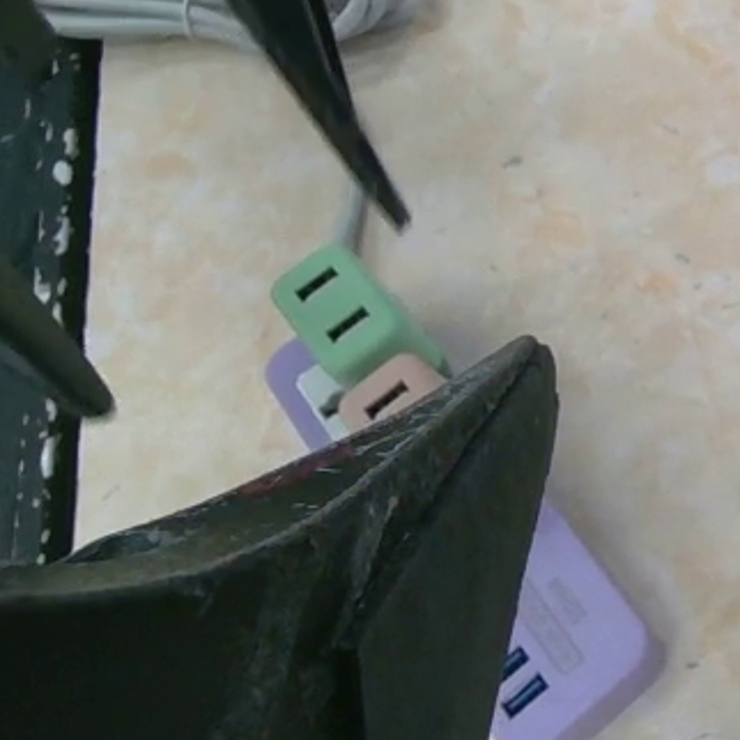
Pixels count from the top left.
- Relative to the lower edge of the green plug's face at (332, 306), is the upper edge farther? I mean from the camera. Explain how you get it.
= Normal (right, down, forward): [-0.39, -0.37, -0.84]
Result: yes
